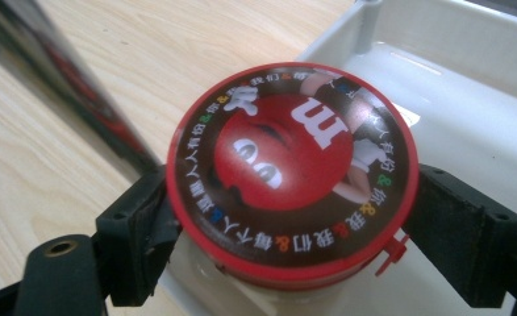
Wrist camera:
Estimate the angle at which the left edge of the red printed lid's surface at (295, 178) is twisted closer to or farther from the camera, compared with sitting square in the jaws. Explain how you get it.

Normal (right, down, forward): x=-0.07, y=-0.47, z=-0.88
Line between the fingertips: x=1.00, y=0.01, z=-0.02
Result: Farther from the camera by 3°.

